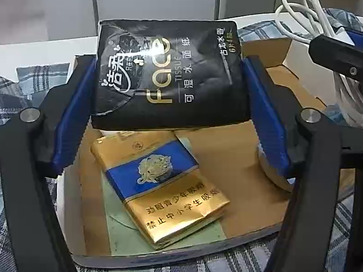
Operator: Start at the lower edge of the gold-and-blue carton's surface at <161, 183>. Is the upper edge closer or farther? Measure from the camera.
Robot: Farther
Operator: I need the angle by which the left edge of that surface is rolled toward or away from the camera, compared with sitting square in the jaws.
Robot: 2° away
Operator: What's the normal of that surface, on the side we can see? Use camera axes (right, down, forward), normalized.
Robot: x=0.00, y=-0.59, z=-0.81
